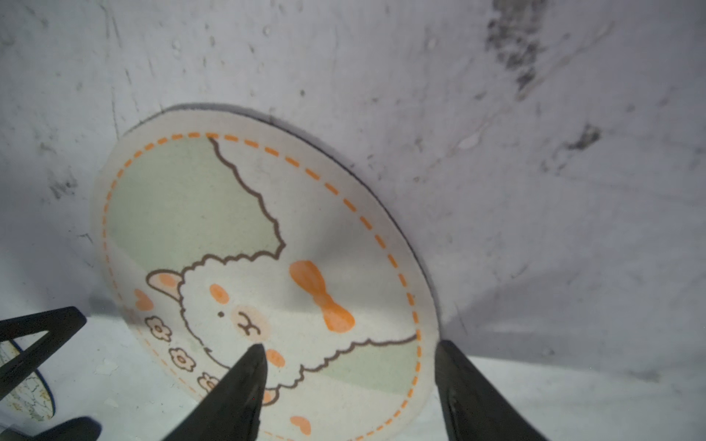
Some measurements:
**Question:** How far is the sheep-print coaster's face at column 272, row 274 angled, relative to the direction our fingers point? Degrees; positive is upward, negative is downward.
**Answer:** 3

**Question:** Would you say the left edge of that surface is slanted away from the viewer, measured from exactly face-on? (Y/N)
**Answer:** Y

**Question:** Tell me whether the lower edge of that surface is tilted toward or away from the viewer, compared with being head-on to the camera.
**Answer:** away from the viewer

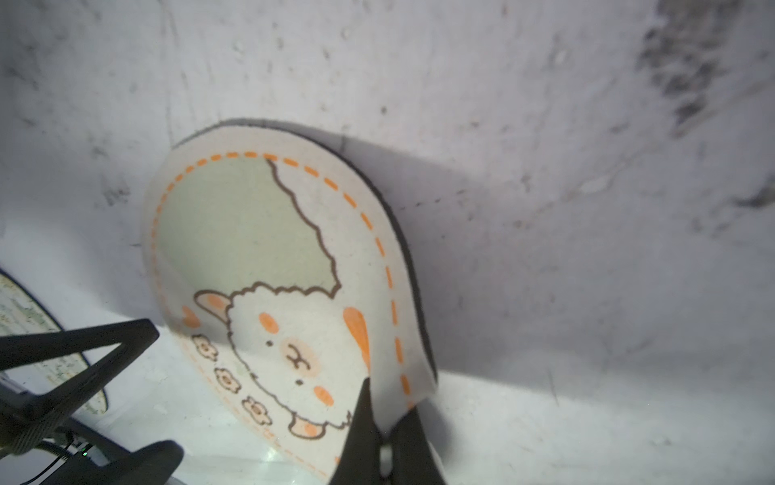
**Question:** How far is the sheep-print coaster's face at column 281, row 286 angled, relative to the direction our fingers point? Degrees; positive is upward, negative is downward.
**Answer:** 1

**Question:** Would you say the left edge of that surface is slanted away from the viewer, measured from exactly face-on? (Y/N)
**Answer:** Y

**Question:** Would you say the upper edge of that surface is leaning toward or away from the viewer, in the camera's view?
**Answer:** toward the viewer

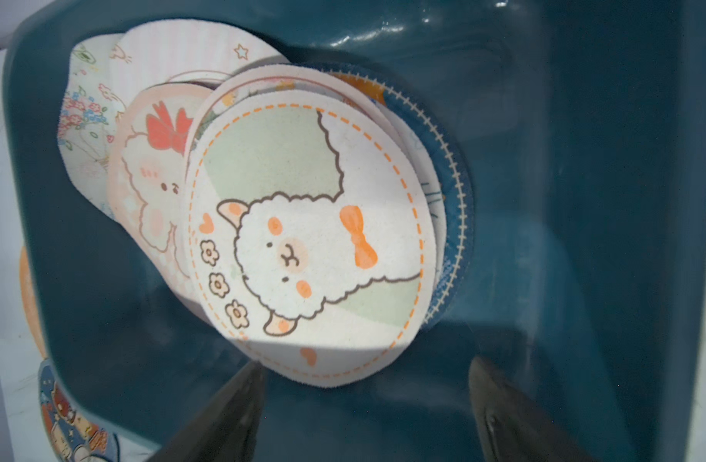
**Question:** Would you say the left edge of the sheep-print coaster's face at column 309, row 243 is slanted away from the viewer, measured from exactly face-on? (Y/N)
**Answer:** Y

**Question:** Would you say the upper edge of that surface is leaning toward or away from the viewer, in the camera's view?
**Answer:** toward the viewer

